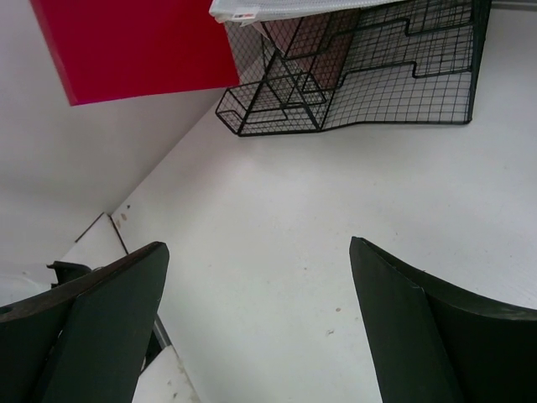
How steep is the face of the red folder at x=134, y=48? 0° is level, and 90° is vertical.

82°

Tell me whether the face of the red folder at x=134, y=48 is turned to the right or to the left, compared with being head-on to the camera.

Right

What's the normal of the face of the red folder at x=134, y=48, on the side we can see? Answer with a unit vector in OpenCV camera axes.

(0.69, 0.10, -0.72)

